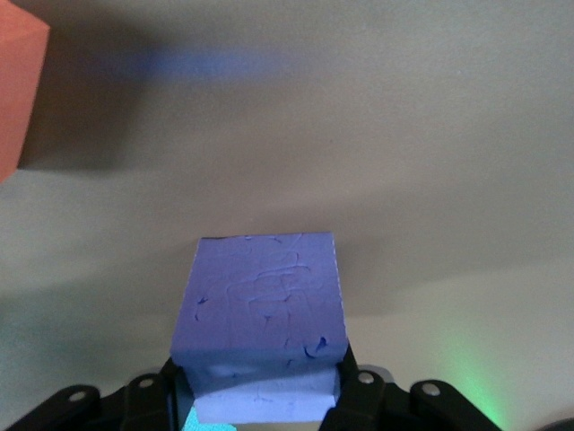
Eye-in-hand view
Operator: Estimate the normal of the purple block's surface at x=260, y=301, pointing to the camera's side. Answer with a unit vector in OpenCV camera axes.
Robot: [-0.03, -0.78, -0.62]
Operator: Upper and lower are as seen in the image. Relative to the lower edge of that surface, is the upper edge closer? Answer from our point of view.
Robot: no
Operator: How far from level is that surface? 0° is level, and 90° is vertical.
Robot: 89 deg
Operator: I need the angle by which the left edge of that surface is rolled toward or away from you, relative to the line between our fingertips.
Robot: away from me by 1 deg
